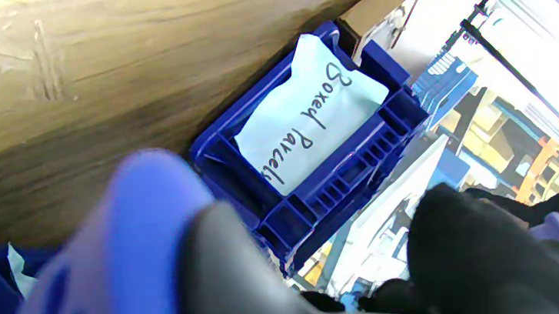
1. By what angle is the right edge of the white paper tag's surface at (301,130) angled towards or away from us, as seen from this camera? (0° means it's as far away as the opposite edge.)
3° away.
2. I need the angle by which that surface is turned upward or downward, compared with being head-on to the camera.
23° up.
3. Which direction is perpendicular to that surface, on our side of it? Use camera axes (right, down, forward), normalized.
x=0.01, y=-0.33, z=-0.94
